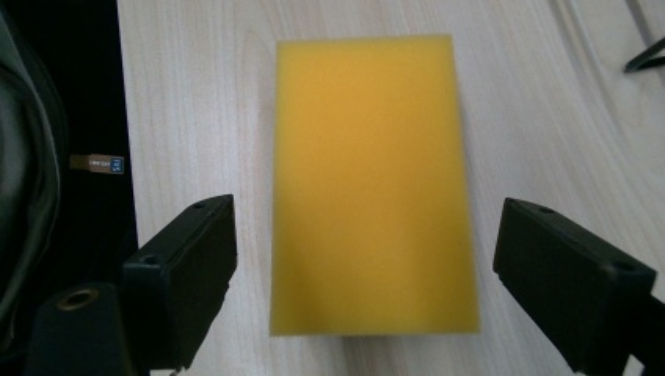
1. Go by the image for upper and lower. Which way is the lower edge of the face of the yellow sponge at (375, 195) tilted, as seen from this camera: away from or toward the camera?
toward the camera
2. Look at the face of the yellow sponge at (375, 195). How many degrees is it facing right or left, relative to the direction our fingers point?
left by 4°
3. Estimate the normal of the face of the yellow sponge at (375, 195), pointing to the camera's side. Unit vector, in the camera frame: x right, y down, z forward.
(-0.05, -0.20, -0.98)
